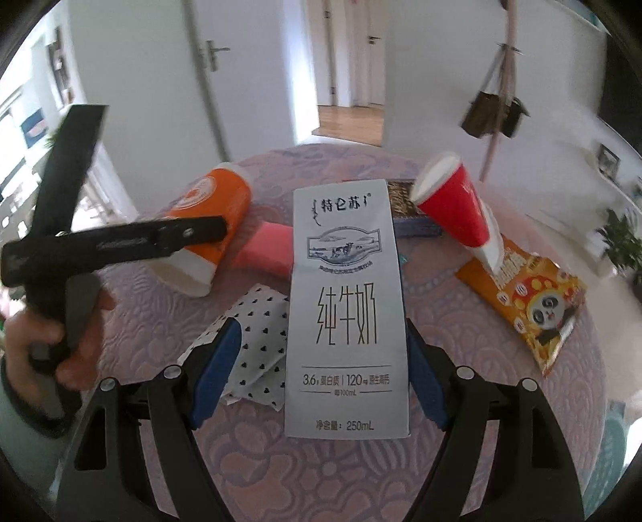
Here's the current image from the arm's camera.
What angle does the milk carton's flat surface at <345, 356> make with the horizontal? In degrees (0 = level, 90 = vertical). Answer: 14°
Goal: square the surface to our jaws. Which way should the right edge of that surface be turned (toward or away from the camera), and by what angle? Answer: Turn it away from the camera by 12°
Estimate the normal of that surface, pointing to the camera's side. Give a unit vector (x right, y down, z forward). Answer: [-0.21, -0.41, -0.89]
